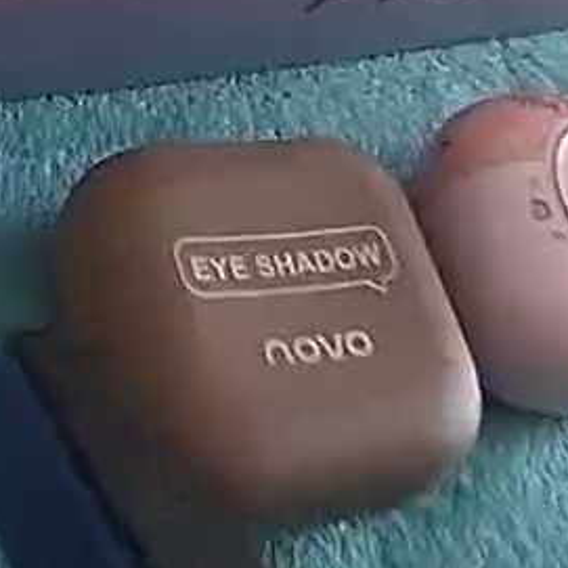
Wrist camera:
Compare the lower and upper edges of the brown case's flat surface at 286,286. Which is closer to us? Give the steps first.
Normal (right, down, forward): [0.42, -0.51, -0.75]
Result: The lower edge
